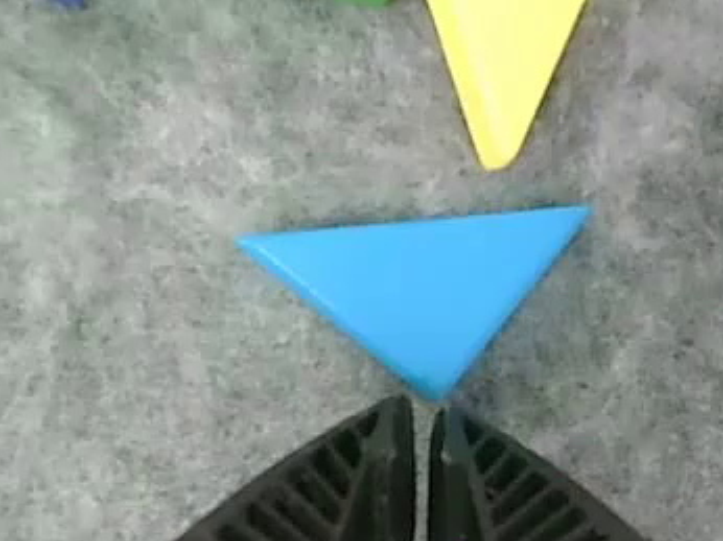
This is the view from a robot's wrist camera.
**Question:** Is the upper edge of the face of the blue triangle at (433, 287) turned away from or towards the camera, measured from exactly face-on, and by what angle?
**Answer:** 1° away

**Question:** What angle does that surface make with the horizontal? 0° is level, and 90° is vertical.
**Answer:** 1°

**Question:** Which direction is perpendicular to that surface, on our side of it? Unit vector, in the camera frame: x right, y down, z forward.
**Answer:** (0.06, -0.04, -1.00)

